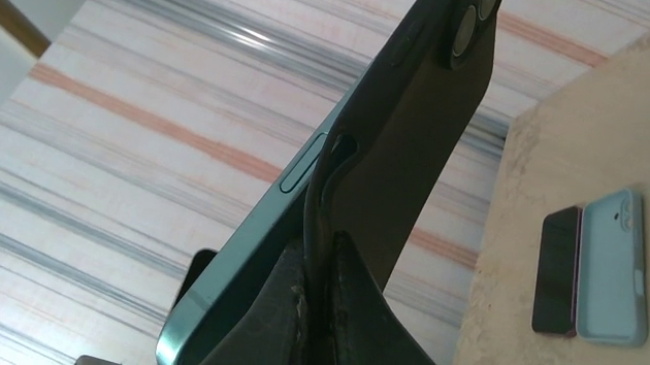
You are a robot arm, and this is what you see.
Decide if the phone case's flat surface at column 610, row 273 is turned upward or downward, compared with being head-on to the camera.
Up
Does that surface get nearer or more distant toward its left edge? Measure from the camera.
More distant
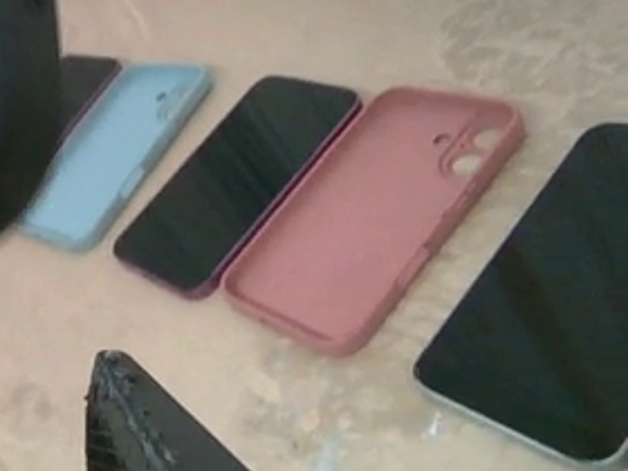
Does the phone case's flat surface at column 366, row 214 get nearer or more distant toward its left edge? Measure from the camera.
More distant
